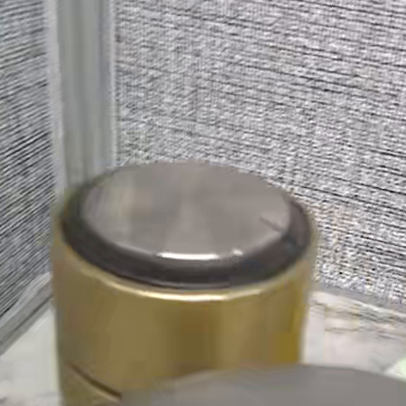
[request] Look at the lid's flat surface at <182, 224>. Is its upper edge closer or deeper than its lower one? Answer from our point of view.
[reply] Deeper
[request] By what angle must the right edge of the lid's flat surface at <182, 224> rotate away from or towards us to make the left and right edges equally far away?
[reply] Turn it towards us by 3°
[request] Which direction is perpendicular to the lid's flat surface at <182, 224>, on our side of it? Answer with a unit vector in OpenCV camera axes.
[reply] [0.05, -0.88, -0.48]
